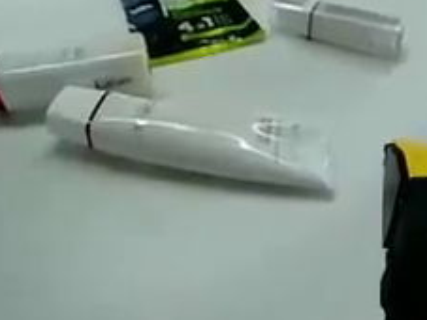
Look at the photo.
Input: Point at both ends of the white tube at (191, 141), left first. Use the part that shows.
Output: (49, 103) and (336, 163)
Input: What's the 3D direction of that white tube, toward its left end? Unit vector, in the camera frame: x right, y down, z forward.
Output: x=-0.98, y=-0.21, z=0.06
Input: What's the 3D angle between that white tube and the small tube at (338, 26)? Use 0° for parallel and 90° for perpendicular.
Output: 21°.
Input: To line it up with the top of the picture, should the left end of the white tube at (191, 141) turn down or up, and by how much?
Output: Turn it down by 12°.
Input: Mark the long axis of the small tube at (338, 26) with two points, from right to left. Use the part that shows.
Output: (403, 41) and (271, 10)
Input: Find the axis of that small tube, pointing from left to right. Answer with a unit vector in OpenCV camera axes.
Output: x=0.85, y=0.40, z=-0.34
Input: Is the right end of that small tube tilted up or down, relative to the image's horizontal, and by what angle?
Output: Down by 13°.
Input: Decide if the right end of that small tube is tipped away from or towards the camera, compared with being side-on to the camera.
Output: Towards.
